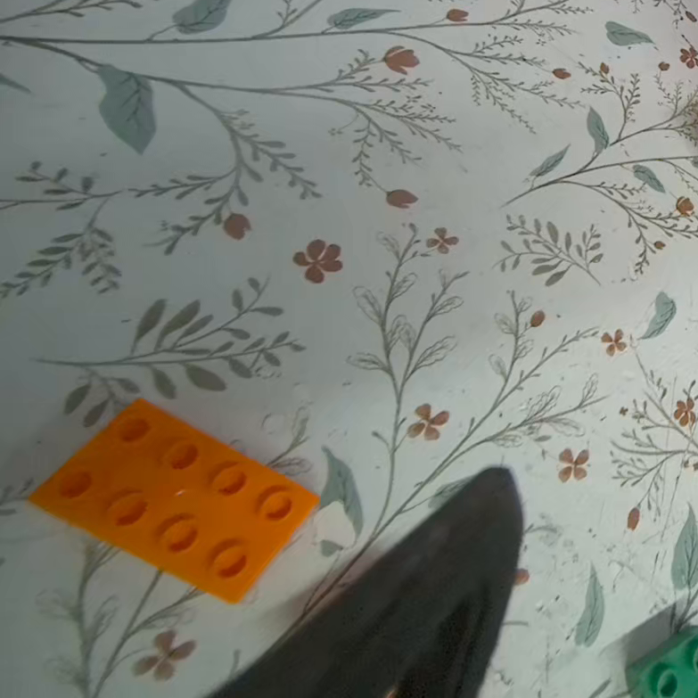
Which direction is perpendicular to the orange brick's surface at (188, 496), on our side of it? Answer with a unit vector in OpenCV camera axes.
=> (-0.08, -0.22, -0.97)
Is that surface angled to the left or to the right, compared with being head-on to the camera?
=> left
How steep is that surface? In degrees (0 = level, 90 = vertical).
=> 5 deg
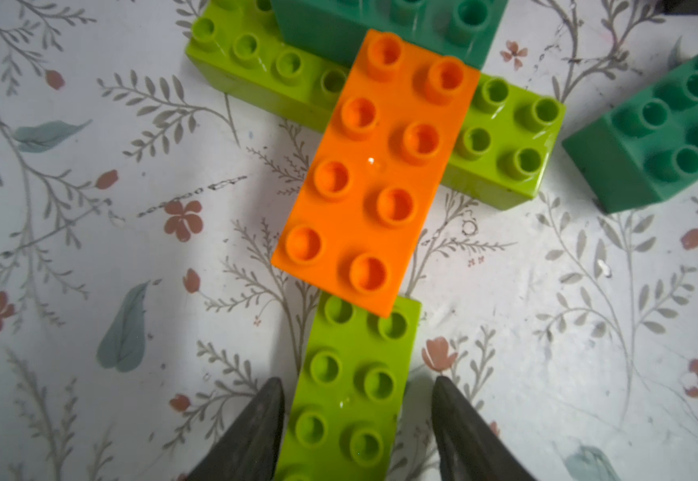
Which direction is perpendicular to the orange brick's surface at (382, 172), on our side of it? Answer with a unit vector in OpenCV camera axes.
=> (-0.09, -0.13, -0.99)
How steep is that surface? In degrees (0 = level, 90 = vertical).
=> 2 deg
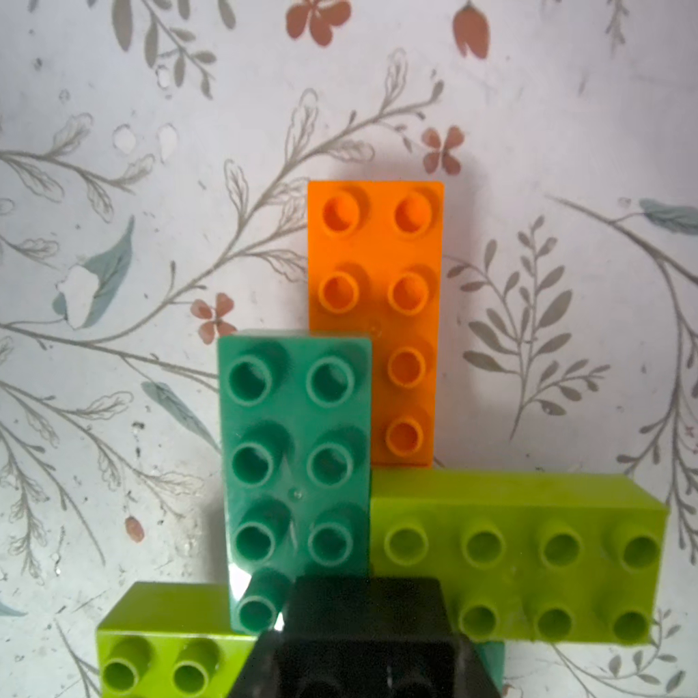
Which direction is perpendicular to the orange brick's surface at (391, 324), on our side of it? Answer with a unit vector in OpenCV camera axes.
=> (-0.01, 0.01, -1.00)
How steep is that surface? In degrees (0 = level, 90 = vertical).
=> 7 deg
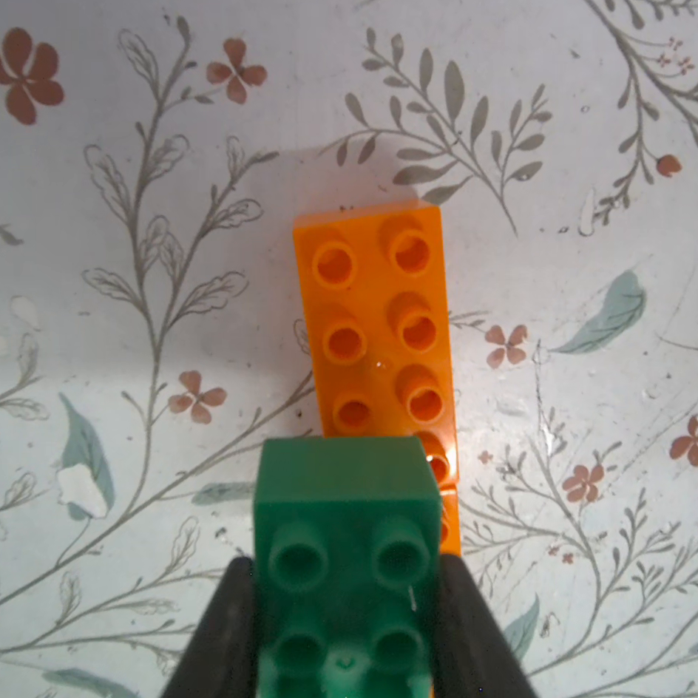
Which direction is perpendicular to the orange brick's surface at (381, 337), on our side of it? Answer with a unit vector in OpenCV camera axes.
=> (0.05, 0.31, -0.95)
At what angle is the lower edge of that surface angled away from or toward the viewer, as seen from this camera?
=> 17 deg away
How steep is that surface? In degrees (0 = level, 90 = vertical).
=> 3 deg
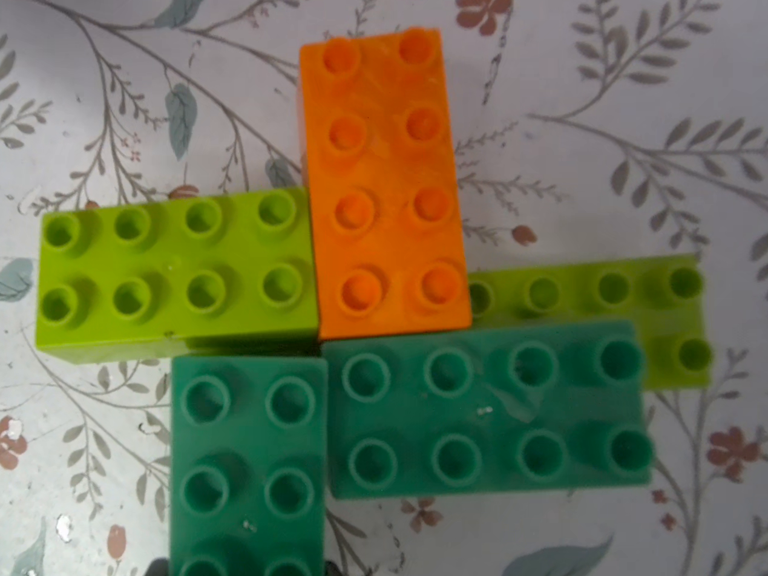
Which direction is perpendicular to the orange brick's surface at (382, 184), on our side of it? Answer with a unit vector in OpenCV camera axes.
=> (0.21, -0.20, -0.96)
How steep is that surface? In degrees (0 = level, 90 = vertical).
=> 2 deg
